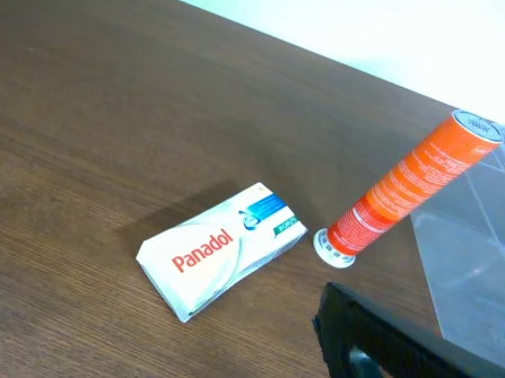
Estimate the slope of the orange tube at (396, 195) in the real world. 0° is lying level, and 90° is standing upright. 89°
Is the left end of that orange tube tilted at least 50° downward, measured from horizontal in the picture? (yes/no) no
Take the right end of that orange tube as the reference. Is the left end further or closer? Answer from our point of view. further
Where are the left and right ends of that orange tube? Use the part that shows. (321, 257) and (487, 121)
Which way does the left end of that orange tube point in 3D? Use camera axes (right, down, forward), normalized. x=-0.42, y=0.61, z=0.67
